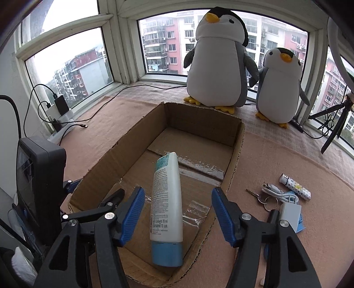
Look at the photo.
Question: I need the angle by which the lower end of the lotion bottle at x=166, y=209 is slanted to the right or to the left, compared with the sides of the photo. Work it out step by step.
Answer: Ends: lower x=166, y=266; upper x=167, y=151
Result: 0 degrees

